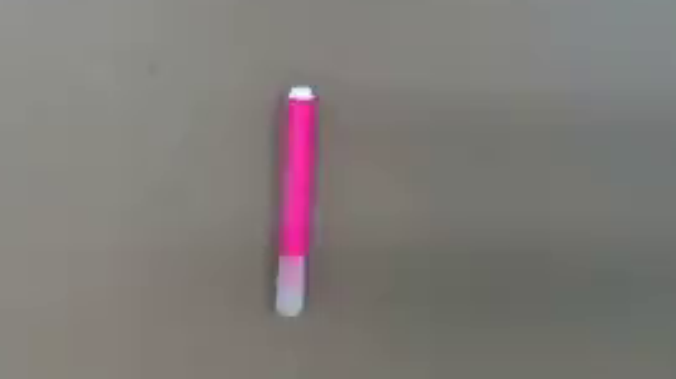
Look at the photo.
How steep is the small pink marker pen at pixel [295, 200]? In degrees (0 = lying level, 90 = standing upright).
1 degree.
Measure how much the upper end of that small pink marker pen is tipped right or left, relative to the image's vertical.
3 degrees right.
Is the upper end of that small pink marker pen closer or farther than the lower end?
Closer.
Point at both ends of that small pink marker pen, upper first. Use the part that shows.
[302, 86] and [289, 315]
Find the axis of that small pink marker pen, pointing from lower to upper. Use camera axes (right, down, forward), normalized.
(0.06, -0.98, -0.20)
